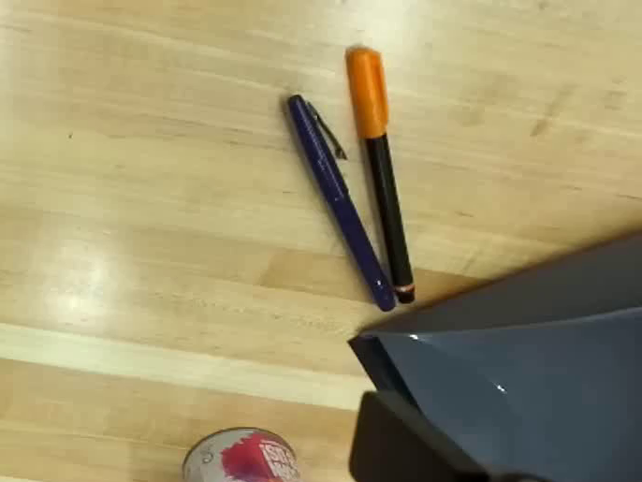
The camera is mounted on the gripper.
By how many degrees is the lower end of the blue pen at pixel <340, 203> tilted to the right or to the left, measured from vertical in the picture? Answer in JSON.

{"direction": "right", "degrees": 25}

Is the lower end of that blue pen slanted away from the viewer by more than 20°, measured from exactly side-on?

Yes

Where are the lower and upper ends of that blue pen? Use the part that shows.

<389, 310> and <291, 96>

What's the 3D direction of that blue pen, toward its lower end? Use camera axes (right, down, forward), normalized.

[0.37, 0.78, 0.50]

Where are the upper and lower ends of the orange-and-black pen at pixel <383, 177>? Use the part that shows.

<360, 46> and <406, 303>

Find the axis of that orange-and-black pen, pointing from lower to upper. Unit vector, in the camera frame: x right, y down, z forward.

[-0.21, -0.84, -0.50]

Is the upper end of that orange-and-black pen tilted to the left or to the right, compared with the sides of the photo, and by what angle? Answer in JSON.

{"direction": "left", "degrees": 10}

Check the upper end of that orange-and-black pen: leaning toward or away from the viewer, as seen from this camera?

Toward

